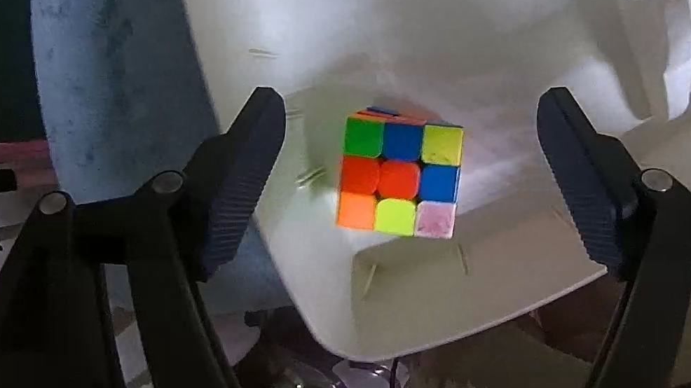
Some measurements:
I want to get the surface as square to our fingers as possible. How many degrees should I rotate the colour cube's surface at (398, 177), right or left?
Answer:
Turn it 3° right.
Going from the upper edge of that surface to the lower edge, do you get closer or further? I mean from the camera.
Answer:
Further.
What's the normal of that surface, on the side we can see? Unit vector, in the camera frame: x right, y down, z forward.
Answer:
(-0.17, 0.22, -0.96)
